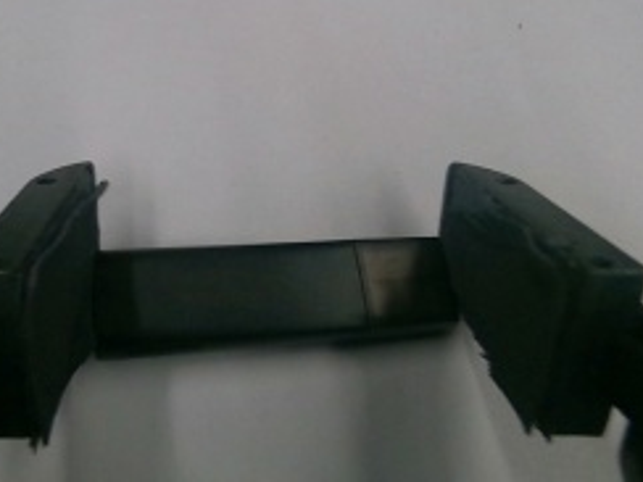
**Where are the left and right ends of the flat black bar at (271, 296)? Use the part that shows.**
(96, 305) and (454, 285)

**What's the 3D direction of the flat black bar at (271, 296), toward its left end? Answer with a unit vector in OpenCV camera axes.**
[-0.97, 0.06, -0.24]

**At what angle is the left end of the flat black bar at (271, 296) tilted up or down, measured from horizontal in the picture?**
Down by 3 deg

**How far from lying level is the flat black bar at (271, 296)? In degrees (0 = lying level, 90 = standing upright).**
3 deg

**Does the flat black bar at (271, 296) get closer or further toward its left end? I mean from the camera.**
Closer

